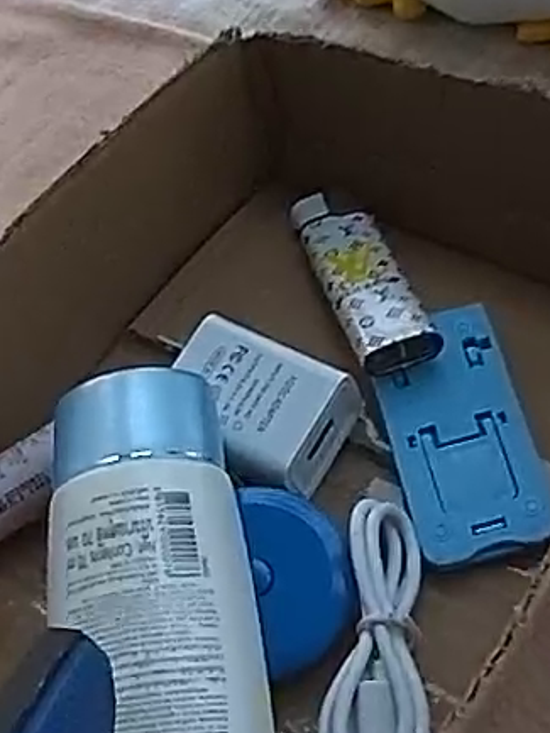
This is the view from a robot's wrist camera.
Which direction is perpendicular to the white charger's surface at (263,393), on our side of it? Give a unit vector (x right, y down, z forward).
x=-0.25, y=-0.49, z=-0.84
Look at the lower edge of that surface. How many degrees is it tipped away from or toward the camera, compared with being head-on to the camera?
toward by 29°
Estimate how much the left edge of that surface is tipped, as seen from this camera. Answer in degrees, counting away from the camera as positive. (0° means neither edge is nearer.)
17
